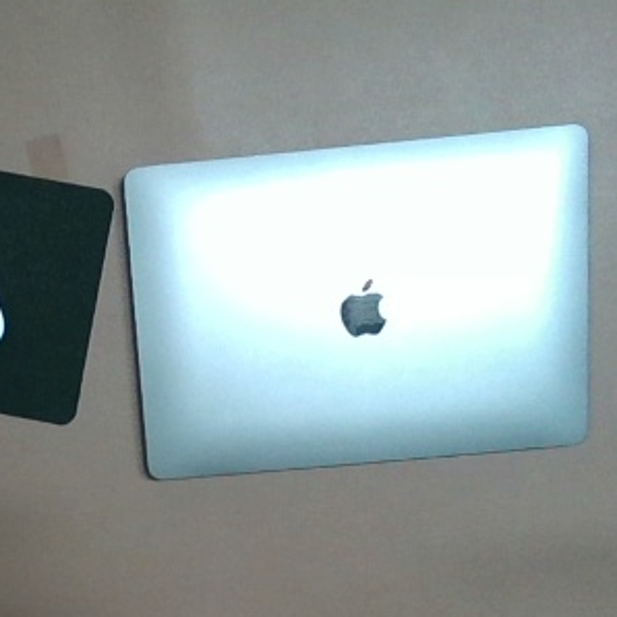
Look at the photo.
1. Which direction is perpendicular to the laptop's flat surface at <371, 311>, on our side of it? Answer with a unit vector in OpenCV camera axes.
(0.22, -0.03, -0.97)
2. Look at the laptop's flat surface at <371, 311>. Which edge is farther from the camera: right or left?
right
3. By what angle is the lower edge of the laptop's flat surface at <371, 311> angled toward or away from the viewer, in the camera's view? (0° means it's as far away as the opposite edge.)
2 degrees toward
